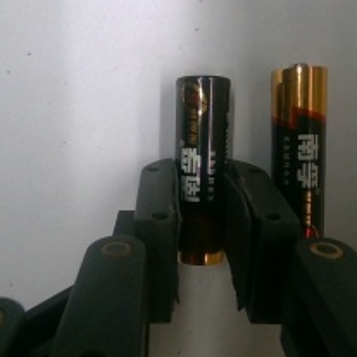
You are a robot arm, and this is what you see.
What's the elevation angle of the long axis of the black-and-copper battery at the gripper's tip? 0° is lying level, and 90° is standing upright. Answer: 6 degrees
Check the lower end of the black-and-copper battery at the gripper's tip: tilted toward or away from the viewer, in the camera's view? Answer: away from the viewer
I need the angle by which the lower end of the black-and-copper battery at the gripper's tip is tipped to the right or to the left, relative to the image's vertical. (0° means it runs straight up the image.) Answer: to the left by 1 degree
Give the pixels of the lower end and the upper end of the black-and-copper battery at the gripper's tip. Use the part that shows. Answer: (201,264) and (202,76)
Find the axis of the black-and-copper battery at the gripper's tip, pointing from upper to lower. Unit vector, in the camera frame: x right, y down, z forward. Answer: (0.01, 0.97, 0.24)
